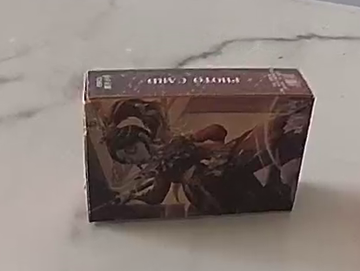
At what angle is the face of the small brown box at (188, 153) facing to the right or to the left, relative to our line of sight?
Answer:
10° to the right.
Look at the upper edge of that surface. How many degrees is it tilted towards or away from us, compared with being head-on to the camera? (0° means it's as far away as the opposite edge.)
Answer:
34° towards us.
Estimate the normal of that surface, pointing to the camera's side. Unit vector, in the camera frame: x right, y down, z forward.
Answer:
x=0.13, y=0.53, z=-0.84
